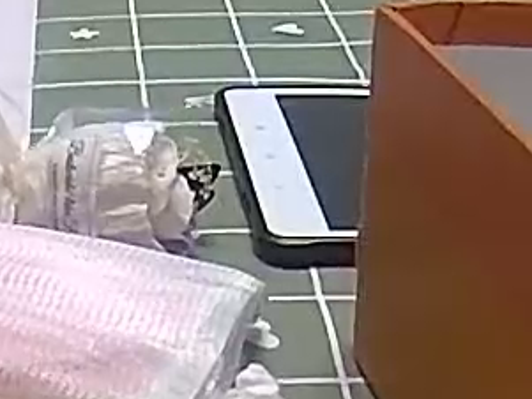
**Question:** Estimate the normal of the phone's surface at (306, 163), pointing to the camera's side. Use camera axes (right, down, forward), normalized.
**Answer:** (0.04, -0.89, -0.46)

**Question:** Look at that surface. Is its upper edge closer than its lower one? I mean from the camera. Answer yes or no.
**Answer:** no

